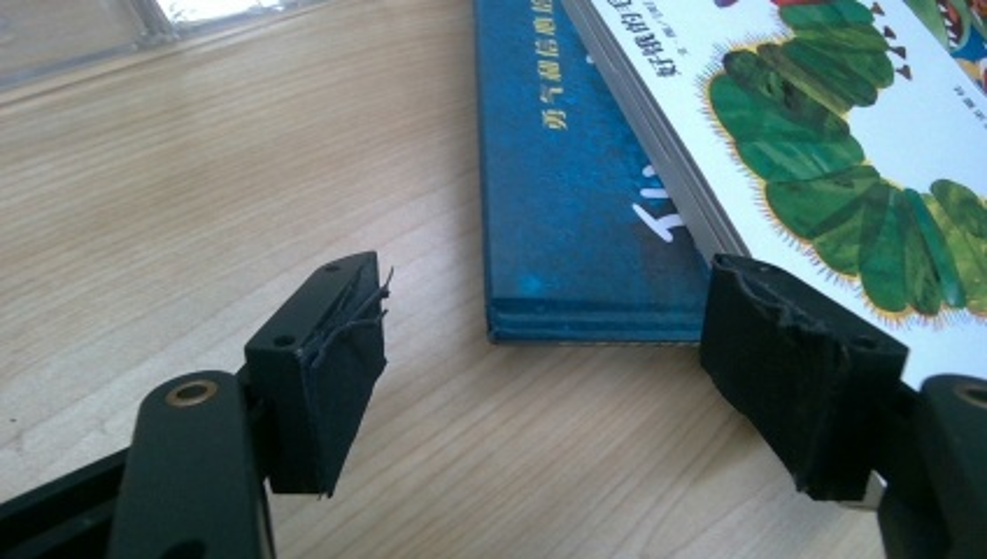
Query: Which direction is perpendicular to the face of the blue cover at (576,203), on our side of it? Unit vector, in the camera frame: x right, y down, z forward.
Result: [0.20, -0.33, -0.92]
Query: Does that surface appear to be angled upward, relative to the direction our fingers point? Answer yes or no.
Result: Yes.
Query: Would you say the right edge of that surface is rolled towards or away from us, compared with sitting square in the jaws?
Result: Away.
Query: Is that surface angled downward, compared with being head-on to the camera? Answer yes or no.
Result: No.
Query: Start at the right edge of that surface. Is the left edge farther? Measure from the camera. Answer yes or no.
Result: No.
